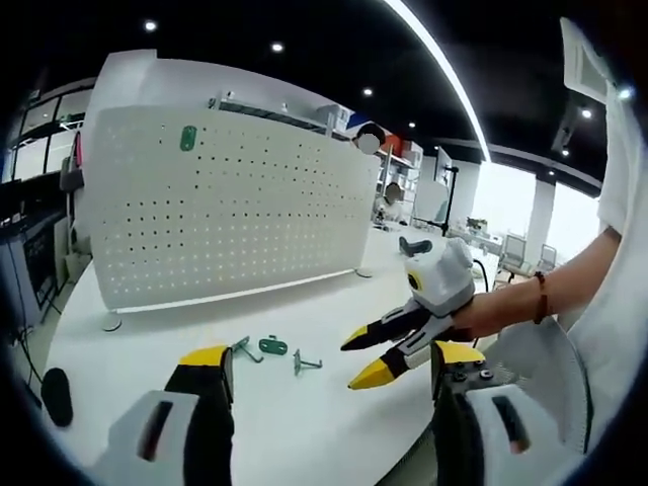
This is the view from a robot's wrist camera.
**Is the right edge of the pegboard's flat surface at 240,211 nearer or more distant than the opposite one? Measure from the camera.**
more distant

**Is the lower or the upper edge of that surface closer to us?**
upper

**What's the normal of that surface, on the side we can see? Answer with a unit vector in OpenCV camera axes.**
x=0.64, y=0.30, z=-0.71

